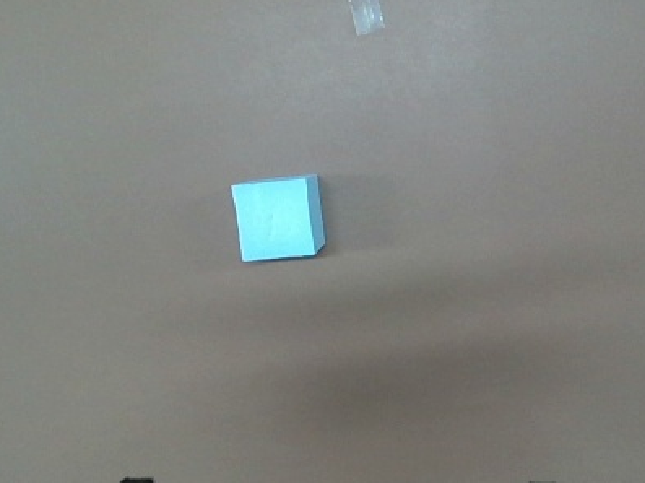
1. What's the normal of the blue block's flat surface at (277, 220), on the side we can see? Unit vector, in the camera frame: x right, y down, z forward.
x=-0.20, y=0.20, z=-0.96
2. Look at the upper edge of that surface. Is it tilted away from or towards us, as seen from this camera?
Towards us.
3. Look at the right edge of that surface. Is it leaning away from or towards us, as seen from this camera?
Towards us.
